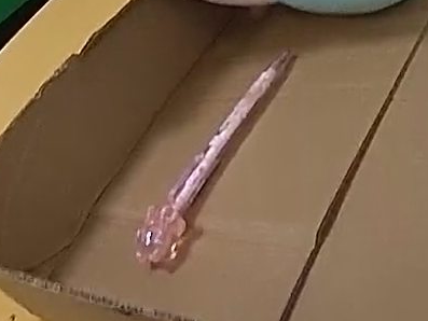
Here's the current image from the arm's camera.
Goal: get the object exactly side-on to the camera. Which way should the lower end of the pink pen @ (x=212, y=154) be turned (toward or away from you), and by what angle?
Turn it away from me by 25 degrees

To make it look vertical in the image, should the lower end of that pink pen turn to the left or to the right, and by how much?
Turn it right by 35 degrees

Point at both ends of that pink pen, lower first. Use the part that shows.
(x=142, y=262) and (x=289, y=50)

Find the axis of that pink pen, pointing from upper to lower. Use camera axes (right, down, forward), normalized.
(-0.54, 0.74, -0.40)

